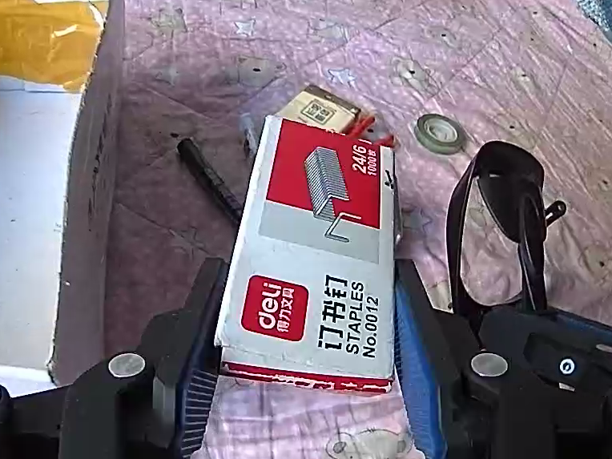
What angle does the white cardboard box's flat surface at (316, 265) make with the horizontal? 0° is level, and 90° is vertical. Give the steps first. Normal (right, down, forward): [0.28, -0.52, -0.81]
Up: [0.20, -0.59, -0.78]
Result: 6°
